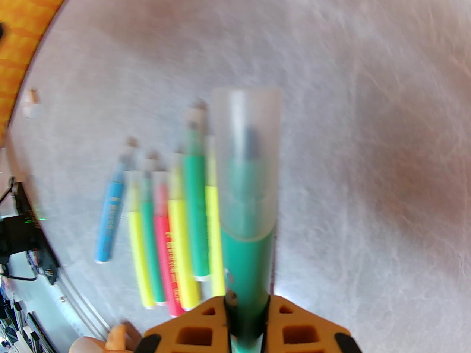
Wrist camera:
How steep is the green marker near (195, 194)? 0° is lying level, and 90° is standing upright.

6°

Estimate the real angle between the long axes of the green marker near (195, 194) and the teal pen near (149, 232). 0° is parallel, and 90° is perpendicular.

1°

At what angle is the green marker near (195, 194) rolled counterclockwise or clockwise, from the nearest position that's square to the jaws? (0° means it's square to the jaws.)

3° counterclockwise

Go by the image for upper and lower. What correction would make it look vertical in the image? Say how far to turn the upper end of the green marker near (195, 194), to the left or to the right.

Turn it 2° to the right

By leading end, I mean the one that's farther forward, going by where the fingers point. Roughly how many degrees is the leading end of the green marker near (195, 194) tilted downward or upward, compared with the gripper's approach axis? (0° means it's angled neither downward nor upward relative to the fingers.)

57° upward

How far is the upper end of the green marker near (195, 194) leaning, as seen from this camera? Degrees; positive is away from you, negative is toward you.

2

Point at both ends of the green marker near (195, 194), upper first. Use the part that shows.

(194, 107) and (201, 281)

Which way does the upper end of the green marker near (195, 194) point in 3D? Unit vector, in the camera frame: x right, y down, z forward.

[-0.05, -0.99, 0.10]

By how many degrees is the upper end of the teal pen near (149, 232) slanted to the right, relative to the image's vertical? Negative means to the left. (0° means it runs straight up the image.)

-5

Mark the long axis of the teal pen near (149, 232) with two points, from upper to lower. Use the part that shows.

(146, 158) and (159, 305)

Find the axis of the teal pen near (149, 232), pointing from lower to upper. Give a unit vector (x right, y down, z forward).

[-0.06, -0.99, 0.08]

